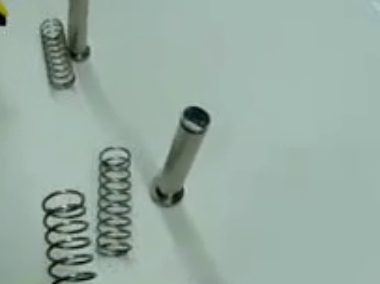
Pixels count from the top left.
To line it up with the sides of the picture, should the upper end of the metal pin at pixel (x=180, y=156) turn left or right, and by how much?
turn it 22° left
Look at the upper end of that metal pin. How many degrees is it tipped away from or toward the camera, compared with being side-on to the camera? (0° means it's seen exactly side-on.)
53° toward the camera
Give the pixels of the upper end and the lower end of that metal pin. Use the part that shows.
(x=199, y=107) and (x=160, y=205)
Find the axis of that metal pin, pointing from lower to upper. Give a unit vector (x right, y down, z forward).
x=0.24, y=-0.60, z=-0.76
